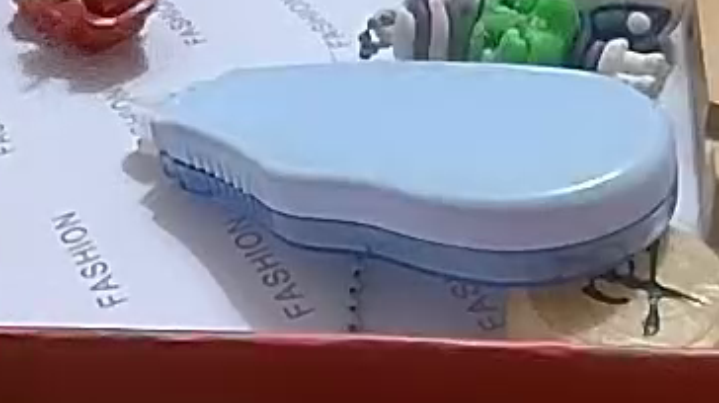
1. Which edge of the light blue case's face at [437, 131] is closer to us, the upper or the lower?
The lower edge.
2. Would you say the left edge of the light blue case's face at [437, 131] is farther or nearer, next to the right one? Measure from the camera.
Farther.
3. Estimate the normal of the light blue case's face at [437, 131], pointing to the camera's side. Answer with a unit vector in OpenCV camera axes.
(-0.17, -0.82, -0.55)
